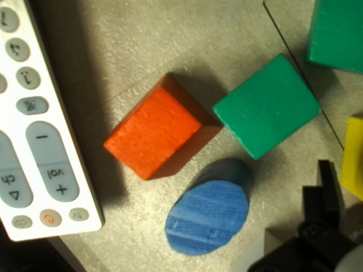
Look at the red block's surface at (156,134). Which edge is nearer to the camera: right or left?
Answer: Right
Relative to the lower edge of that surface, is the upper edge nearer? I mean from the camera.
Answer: Yes
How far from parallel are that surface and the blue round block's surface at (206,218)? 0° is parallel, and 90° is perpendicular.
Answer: 3°
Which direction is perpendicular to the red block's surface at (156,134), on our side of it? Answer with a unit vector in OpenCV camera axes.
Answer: (-0.25, 0.18, -0.95)
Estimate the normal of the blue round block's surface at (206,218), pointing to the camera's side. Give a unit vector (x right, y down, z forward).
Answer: (-0.25, 0.13, -0.96)
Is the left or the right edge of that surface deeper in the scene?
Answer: Left
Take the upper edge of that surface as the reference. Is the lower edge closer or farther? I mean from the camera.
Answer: Farther
